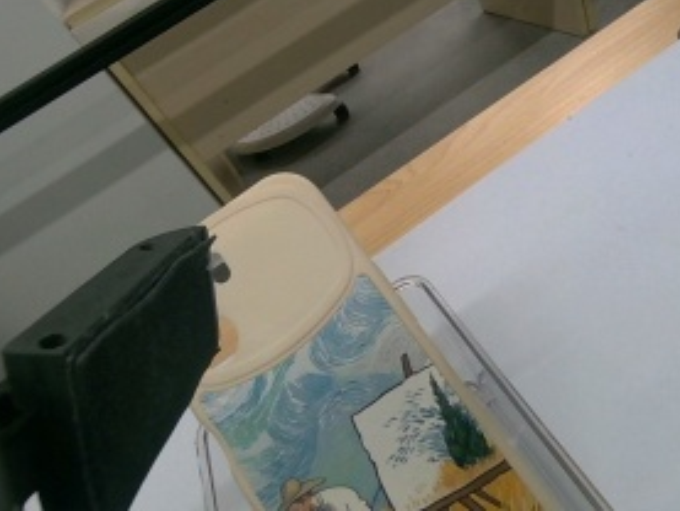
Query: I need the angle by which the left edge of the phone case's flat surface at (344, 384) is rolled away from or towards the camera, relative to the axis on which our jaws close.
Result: Away by 2°.
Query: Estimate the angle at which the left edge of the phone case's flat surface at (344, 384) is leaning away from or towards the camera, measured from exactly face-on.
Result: Away by 8°.
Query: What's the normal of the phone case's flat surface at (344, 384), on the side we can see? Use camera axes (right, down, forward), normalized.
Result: x=-0.14, y=-0.17, z=-0.98
